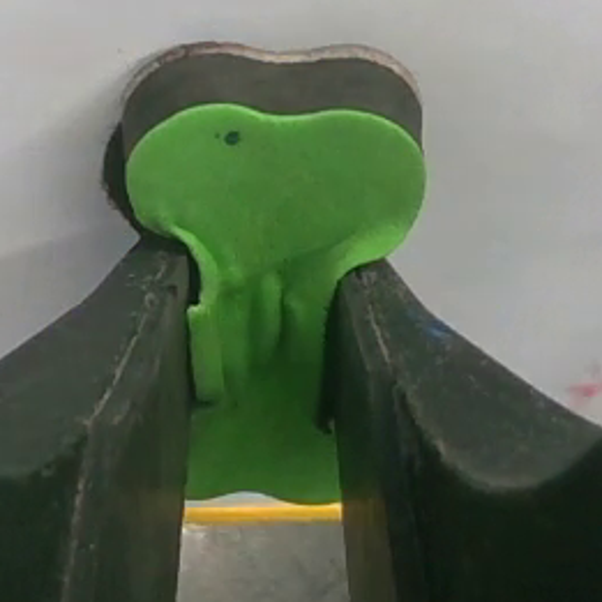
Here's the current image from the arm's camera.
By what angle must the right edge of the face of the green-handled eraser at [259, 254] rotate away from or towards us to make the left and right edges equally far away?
0 degrees.
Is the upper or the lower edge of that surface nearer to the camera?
Upper.
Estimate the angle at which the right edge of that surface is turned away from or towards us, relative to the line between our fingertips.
Away by 1 degree.
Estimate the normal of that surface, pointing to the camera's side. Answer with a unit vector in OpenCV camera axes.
[0.03, 0.51, -0.86]
